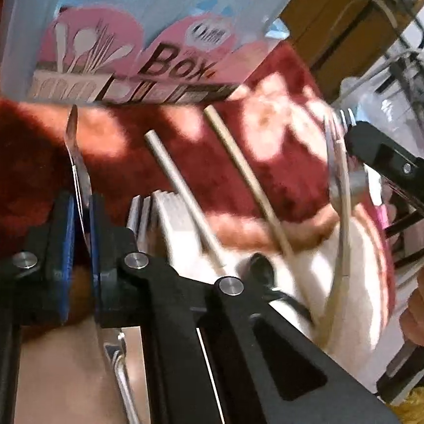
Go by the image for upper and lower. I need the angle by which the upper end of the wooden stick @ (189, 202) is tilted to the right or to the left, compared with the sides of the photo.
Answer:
30 degrees to the left
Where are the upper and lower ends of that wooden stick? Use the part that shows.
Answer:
(147, 132) and (229, 273)
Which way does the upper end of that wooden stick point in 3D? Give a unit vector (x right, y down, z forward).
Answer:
[-0.52, -0.86, -0.03]
